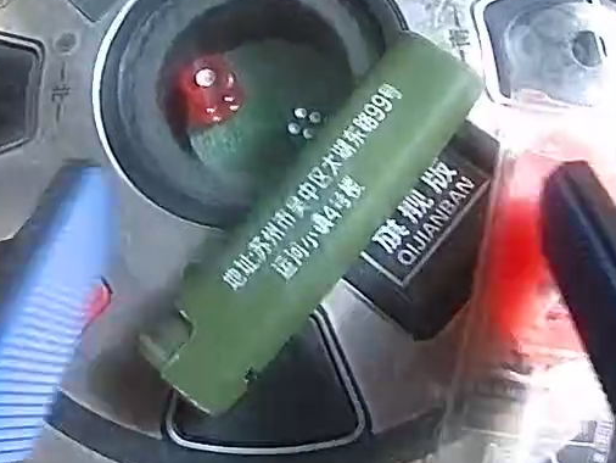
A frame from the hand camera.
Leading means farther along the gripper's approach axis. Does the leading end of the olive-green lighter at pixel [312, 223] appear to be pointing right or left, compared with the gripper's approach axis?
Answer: right
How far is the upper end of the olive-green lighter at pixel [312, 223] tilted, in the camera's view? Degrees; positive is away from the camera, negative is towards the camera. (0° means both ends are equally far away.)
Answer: 7
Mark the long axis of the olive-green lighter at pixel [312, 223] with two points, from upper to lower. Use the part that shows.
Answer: [452, 54] and [165, 384]
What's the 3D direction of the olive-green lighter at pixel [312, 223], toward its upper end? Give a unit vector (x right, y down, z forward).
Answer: [0.65, -0.76, 0.10]
